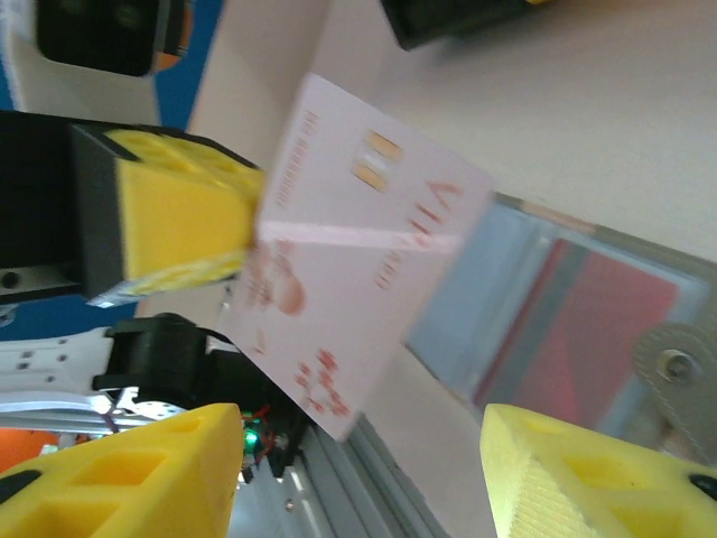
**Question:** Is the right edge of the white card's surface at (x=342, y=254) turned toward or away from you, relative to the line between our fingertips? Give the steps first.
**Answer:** Normal (right, down, forward): [-0.59, 0.12, -0.80]
Line between the fingertips: [1.00, 0.01, 0.00]
Result: toward me

